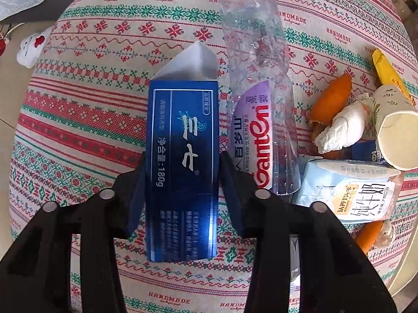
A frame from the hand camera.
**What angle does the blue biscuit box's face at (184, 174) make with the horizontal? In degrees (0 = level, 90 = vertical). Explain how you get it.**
Normal (right, down, forward): x=0.11, y=0.01, z=-0.99
Up: x=0.05, y=0.01, z=-1.00
Result: 3°

